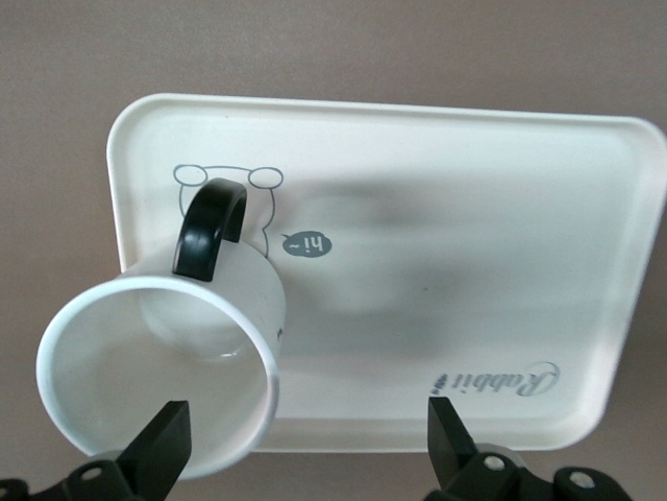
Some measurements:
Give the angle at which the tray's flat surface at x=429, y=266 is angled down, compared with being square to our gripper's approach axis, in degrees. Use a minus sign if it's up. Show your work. Normal (right, down, forward): (0.03, 0.29, -0.96)
Fingers: (0.01, -0.08, 1.00)
Result: 13
